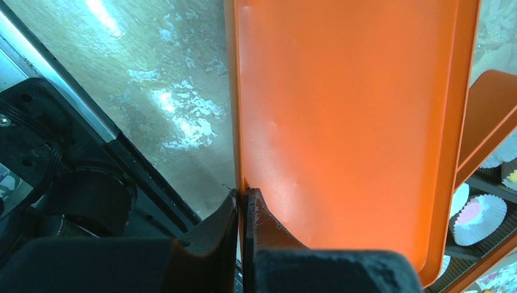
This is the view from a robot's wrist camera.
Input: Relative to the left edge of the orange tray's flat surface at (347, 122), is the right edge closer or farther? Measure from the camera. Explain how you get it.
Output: Normal (right, down, forward): x=0.31, y=0.23, z=-0.92
Result: farther
